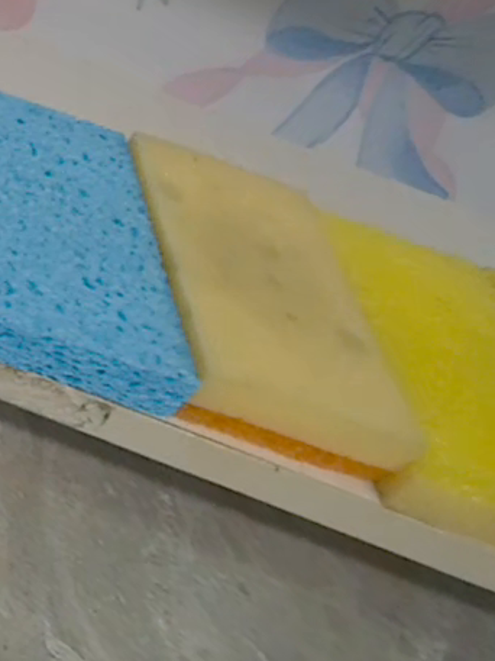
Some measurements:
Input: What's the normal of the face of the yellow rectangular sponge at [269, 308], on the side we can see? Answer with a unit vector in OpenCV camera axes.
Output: x=0.57, y=-0.64, z=-0.51
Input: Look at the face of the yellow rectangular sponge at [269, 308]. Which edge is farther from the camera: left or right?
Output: Right.
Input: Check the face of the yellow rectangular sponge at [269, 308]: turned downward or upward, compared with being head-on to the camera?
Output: Up.
